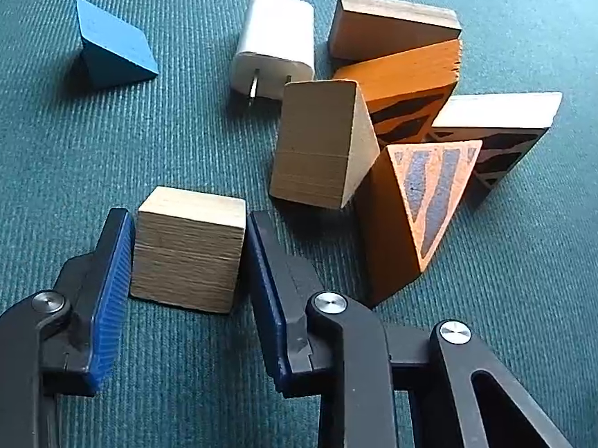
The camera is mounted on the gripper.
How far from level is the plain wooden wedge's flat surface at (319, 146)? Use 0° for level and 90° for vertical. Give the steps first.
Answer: Normal (right, down, forward): [-0.57, 0.06, -0.82]
Up: [0.23, -0.42, -0.88]
Result: 55°.
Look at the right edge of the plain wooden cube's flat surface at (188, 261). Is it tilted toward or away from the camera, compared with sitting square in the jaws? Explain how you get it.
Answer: Normal (right, down, forward): [0.10, 0.32, -0.94]
Line between the fingertips: [0.96, -0.03, 0.27]
Result: Toward the camera.
